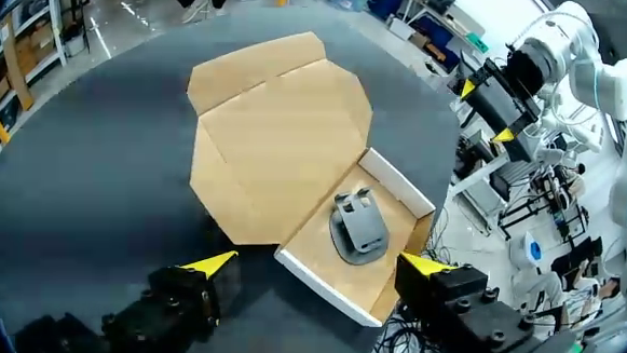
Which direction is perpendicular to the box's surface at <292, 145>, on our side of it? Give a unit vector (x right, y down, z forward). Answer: [0.70, -0.03, -0.71]
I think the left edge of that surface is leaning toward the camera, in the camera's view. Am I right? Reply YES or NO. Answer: YES
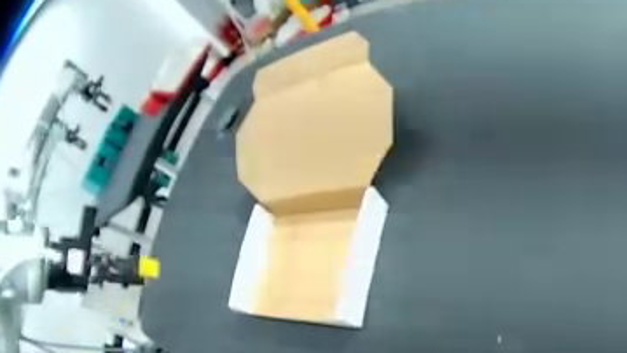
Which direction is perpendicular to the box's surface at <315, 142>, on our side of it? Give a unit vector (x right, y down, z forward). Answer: [-0.67, 0.05, -0.74]
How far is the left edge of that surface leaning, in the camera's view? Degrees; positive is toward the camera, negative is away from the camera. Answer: -42
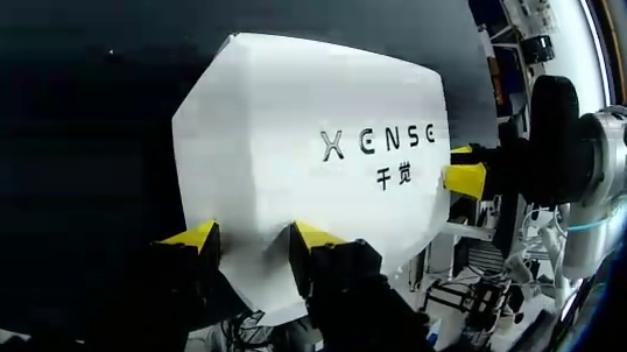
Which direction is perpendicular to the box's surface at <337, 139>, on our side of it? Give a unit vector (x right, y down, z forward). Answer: [0.55, 0.12, -0.83]
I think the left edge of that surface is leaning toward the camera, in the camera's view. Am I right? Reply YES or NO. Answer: YES
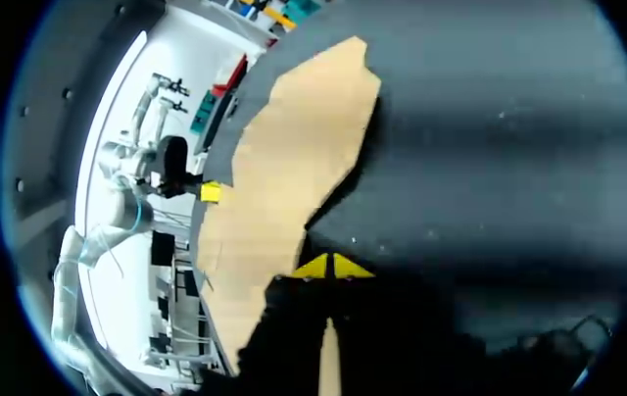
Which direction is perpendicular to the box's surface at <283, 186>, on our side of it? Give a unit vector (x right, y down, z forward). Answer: [-0.74, -0.24, -0.62]
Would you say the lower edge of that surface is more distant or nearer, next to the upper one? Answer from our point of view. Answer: nearer
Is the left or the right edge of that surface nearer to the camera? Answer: right
